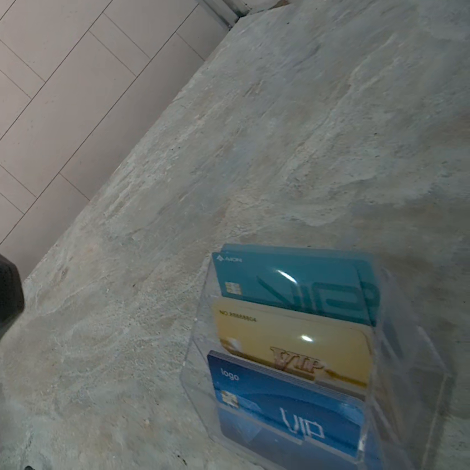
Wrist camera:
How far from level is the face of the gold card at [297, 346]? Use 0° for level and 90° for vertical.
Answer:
47°
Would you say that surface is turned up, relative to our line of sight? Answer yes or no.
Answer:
no
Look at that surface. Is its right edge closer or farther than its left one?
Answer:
closer
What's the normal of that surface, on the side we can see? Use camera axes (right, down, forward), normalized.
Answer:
(-0.58, 0.21, -0.79)
